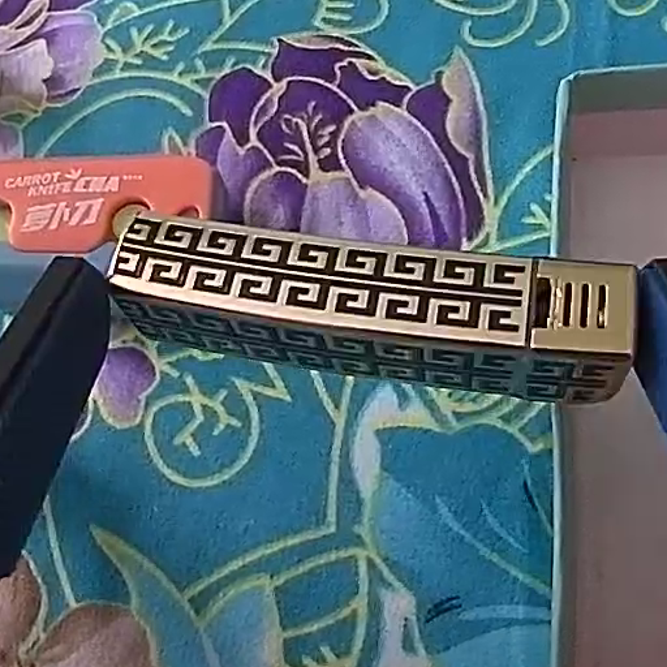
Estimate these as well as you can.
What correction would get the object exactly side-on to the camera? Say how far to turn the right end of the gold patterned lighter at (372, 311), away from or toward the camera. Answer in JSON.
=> {"turn": "away", "degrees": 6}
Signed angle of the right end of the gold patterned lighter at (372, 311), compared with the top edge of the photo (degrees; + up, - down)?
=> -10
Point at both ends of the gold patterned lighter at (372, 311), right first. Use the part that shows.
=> (634, 348) and (112, 255)
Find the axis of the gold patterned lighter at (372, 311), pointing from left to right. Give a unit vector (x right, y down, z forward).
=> x=0.97, y=0.19, z=-0.14
